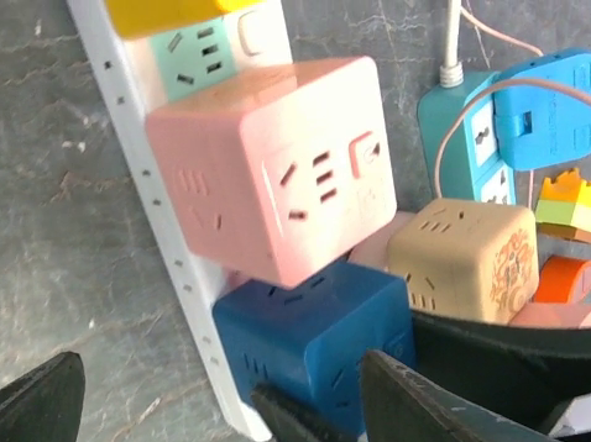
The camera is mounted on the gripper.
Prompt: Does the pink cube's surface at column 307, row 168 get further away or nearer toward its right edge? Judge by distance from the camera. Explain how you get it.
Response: Normal (right, down, forward): (0.67, 0.15, -0.73)
Result: Further away.

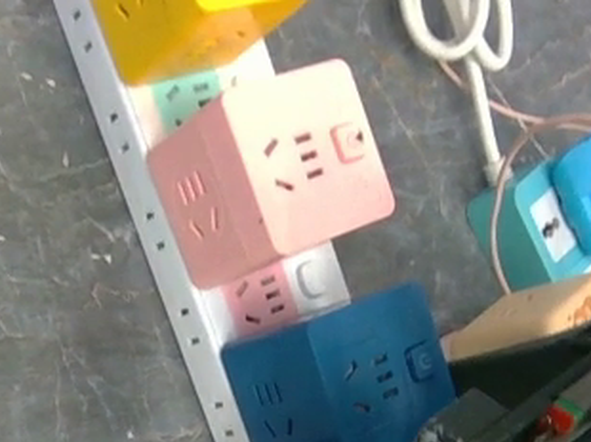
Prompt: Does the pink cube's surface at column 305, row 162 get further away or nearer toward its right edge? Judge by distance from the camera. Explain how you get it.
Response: Normal (right, down, forward): (0.58, -0.26, -0.77)
Result: Further away.

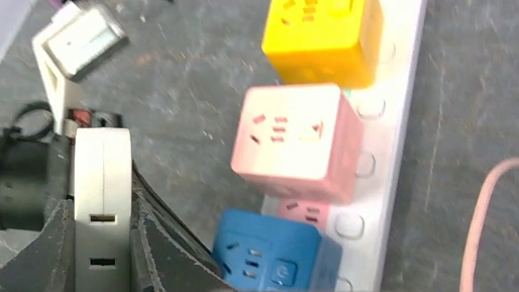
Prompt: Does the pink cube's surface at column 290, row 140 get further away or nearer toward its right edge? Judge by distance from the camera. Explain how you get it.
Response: Normal (right, down, forward): (-0.35, -0.35, -0.87)
Result: Nearer.

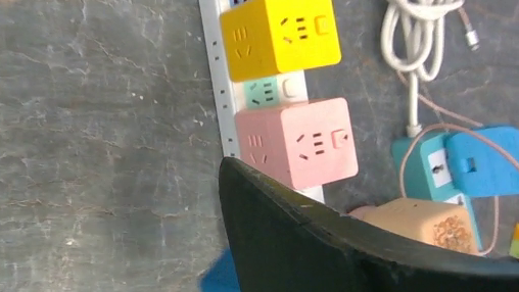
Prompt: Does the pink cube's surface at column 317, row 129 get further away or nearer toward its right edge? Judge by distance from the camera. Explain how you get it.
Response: Normal (right, down, forward): (0.58, 0.01, -0.82)
Result: Further away.

